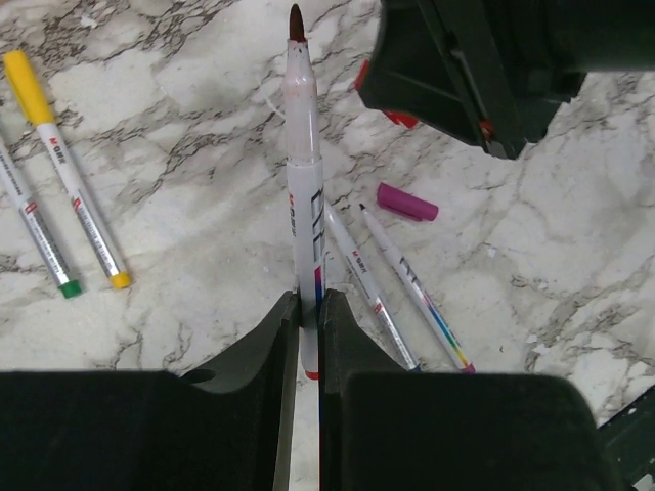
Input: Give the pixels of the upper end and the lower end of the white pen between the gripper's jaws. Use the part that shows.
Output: (295, 4) and (315, 379)
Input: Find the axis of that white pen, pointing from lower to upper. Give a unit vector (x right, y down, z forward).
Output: [-0.02, -0.82, -0.57]
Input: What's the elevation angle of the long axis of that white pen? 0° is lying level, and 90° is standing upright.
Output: 37 degrees
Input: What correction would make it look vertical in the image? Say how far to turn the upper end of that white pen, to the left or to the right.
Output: turn it 3 degrees right
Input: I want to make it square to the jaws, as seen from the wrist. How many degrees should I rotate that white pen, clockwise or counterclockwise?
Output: turn it 1 degree CW
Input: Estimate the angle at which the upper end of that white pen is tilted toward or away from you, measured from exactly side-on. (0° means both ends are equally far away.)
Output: 35 degrees toward
